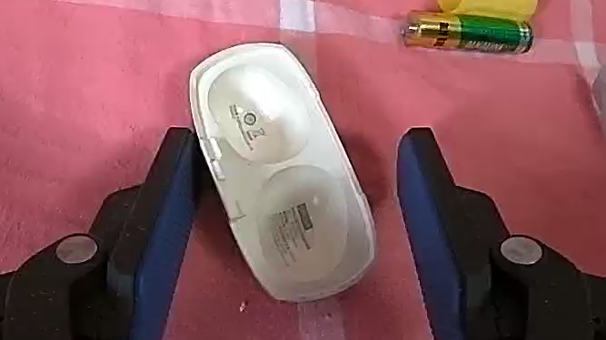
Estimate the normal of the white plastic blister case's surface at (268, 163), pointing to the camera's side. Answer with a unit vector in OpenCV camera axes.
[0.18, -0.23, -0.96]
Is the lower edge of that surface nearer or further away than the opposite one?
nearer
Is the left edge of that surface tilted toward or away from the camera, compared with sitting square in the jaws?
toward
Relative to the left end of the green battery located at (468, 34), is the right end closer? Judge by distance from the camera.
no
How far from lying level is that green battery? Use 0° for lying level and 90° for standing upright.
2 degrees
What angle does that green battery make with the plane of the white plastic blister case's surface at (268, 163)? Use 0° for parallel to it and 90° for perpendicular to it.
4 degrees
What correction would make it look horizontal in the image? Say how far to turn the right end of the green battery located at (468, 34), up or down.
turn it up by 4 degrees
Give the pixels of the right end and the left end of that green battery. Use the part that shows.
(533, 38) and (402, 30)
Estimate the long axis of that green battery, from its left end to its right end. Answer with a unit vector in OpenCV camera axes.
[0.97, 0.00, 0.26]
